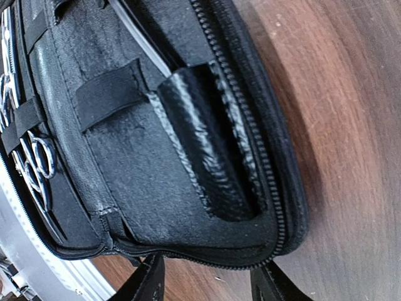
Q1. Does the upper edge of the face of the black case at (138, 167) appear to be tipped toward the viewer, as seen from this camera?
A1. yes

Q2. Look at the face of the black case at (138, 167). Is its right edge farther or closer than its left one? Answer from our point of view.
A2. closer

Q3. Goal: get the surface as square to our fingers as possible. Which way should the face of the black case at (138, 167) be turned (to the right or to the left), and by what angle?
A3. turn it right by 19°

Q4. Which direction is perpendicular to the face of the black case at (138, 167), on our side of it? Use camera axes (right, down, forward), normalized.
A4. (-0.34, 0.32, -0.89)

